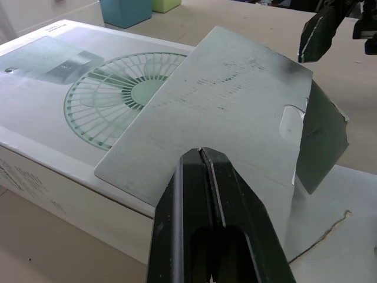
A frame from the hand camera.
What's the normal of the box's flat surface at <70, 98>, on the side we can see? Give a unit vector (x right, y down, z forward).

(0.03, -0.69, -0.73)

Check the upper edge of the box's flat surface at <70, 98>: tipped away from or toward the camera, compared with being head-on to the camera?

away from the camera

